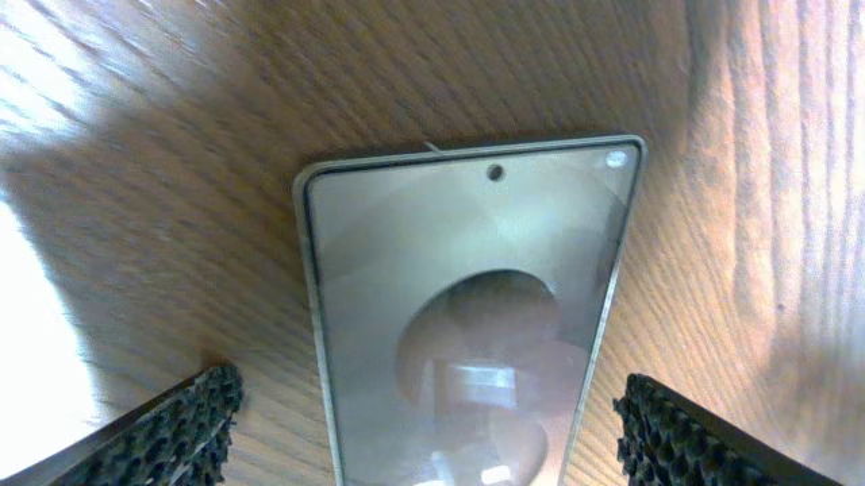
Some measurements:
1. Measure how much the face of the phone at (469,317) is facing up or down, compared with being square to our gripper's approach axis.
2 degrees down.
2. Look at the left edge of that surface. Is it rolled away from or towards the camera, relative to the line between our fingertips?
Towards.
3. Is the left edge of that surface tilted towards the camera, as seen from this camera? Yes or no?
Yes.
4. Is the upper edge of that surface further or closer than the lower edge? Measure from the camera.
Closer.
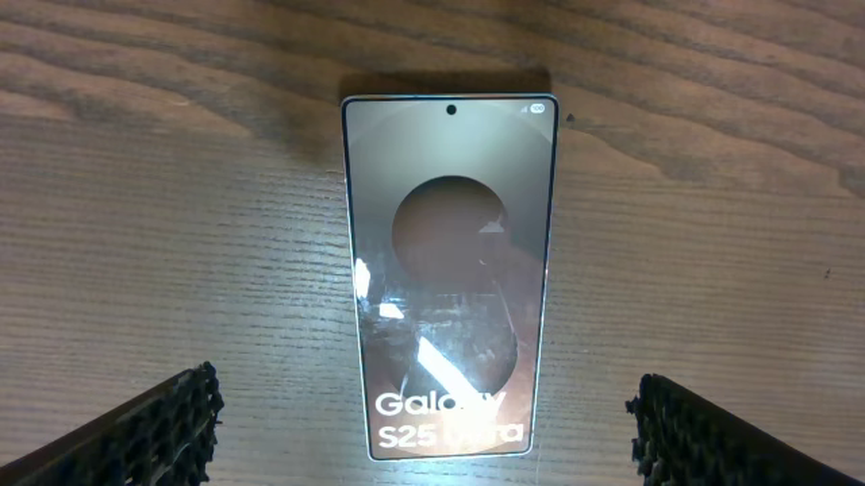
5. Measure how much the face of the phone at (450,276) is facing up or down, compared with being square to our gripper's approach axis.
6 degrees up.
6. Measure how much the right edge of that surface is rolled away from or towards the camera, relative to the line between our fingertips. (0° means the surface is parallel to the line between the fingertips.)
4 degrees away.
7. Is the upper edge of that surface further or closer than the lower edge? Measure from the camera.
Closer.
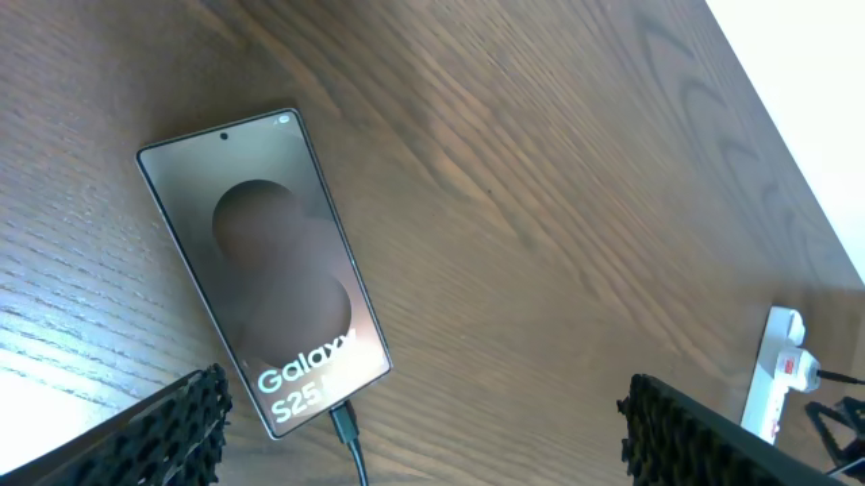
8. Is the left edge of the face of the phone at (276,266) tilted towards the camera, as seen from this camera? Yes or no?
Yes.
